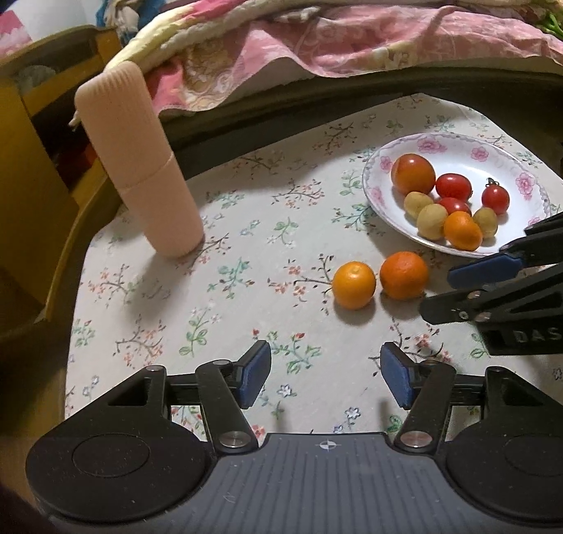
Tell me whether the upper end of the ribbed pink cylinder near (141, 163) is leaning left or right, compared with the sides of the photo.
Left.
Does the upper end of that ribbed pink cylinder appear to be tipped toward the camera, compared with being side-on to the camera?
Yes.
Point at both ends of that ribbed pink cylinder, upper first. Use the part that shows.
(104, 71) and (187, 252)
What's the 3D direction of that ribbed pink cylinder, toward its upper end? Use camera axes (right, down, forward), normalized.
x=-0.19, y=-0.64, z=-0.74
